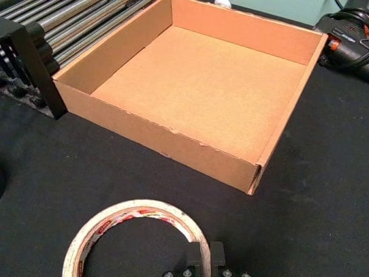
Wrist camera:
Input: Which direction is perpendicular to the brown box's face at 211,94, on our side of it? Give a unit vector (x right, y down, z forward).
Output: [-0.03, -0.65, -0.76]
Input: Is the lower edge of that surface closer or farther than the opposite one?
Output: closer
